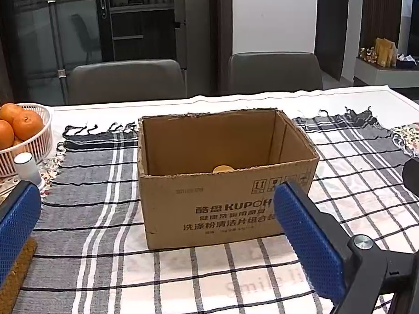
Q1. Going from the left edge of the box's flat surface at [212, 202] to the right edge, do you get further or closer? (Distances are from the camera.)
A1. Further.

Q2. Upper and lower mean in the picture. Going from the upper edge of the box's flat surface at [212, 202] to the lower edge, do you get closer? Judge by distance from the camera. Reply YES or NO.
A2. NO

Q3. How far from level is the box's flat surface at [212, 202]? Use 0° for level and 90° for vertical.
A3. 88°.

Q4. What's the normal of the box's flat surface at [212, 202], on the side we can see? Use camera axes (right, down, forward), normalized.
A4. [0.17, 0.60, -0.78]

